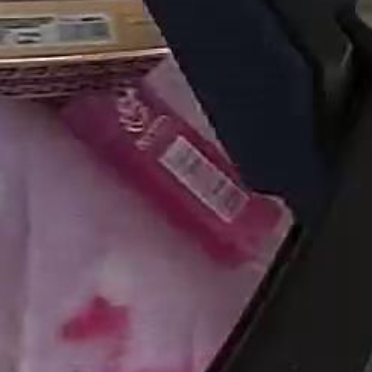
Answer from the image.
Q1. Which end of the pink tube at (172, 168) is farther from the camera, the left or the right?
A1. Right

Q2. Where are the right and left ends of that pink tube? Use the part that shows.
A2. (266, 253) and (78, 79)

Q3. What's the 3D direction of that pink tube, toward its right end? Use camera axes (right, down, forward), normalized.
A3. x=0.68, y=0.66, z=0.31

